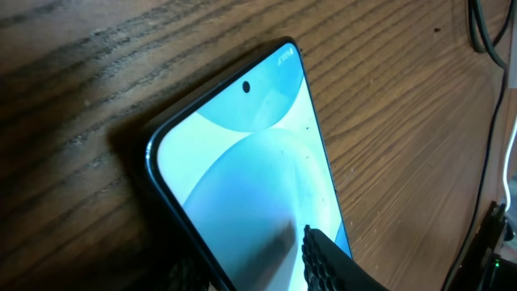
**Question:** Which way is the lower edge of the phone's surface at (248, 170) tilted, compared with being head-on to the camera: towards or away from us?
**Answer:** away from us

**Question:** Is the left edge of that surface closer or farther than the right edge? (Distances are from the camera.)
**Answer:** closer

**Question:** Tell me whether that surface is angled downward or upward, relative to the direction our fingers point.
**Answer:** upward

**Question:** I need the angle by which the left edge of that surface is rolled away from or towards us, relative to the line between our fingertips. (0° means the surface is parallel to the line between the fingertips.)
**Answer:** 42° towards us

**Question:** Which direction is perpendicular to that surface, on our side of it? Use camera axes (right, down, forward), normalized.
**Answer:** [0.66, 0.09, -0.74]

